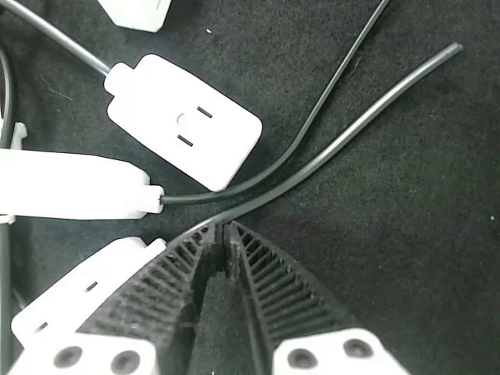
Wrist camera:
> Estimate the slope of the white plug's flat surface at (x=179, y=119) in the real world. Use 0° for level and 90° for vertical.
4°
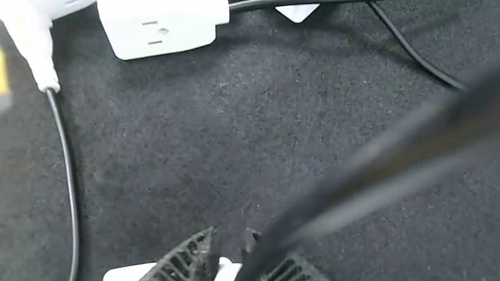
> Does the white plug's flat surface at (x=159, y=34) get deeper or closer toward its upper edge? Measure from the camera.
Closer
